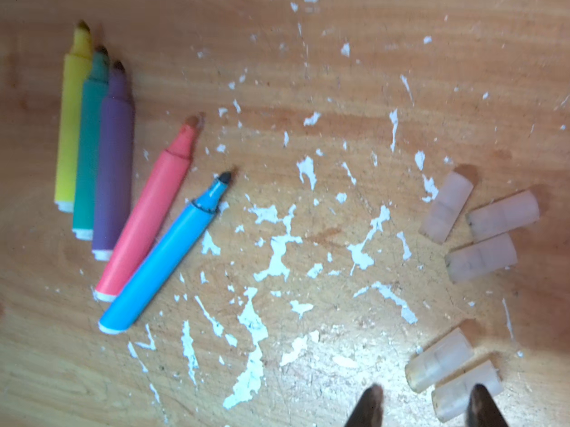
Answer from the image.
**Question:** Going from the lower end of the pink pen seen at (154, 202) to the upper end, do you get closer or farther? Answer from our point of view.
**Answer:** Closer

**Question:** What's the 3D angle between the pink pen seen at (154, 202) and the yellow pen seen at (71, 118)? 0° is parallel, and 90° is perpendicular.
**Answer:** 29 degrees

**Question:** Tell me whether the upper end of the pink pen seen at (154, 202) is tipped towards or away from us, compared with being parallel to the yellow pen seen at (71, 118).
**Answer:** Towards

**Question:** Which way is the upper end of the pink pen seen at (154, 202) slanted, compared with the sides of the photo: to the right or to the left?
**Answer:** Right

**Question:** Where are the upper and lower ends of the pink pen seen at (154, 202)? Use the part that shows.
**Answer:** (197, 114) and (105, 301)

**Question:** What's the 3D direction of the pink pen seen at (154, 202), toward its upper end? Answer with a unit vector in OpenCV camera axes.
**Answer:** [0.44, -0.88, -0.17]

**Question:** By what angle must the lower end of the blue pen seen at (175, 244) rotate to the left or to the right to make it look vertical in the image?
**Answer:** Turn it right by 38 degrees

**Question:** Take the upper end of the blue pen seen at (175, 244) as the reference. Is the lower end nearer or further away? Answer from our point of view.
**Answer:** Further away

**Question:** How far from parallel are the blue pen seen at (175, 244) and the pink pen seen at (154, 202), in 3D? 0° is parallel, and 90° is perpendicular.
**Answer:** 13 degrees

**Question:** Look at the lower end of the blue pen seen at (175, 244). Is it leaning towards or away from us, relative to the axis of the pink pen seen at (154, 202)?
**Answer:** Away

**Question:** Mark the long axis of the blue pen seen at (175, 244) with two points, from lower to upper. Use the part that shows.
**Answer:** (107, 333) and (231, 172)

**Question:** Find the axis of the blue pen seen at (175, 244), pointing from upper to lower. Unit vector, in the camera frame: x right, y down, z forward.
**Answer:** [-0.58, 0.76, 0.30]

